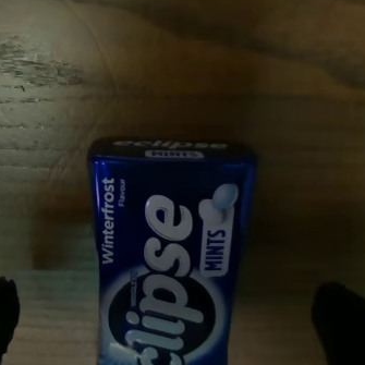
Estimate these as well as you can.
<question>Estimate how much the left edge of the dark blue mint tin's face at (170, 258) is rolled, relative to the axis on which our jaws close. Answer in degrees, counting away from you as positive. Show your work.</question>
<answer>Normal (right, down, forward): (0.08, 0.28, -0.96)
Line between the fingertips: (1.00, 0.02, 0.03)
Result: -4</answer>
